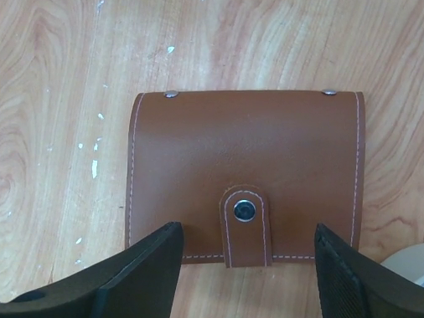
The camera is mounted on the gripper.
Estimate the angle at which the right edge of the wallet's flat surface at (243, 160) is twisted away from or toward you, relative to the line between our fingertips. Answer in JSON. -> {"direction": "away", "degrees": 2}
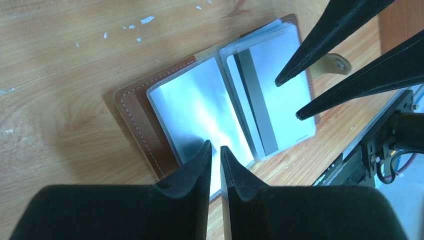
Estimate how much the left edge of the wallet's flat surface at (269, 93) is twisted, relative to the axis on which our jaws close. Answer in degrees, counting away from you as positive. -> -24
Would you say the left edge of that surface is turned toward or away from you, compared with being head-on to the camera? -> Toward.
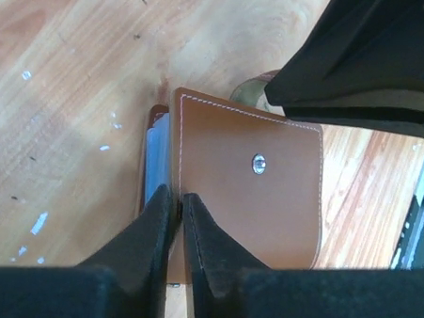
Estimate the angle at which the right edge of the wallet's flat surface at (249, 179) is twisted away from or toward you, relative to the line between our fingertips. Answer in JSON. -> {"direction": "away", "degrees": 37}
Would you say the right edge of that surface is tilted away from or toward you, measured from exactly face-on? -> Away.
